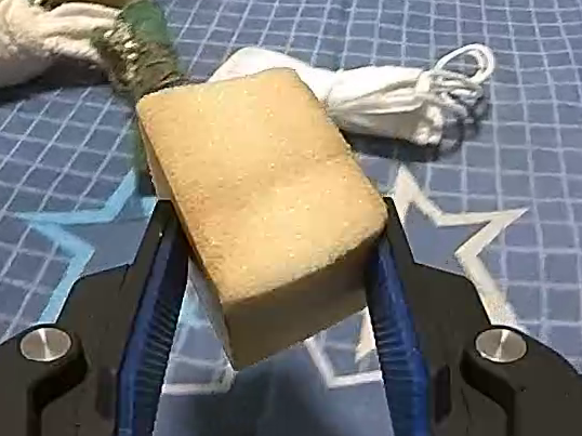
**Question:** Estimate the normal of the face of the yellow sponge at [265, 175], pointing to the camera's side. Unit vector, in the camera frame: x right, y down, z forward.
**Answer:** (0.08, -0.49, -0.87)

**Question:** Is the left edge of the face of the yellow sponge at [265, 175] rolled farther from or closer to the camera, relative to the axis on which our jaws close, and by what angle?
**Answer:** 3° closer to the camera.

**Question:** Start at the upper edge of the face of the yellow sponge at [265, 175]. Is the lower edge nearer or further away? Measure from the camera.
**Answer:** Nearer.

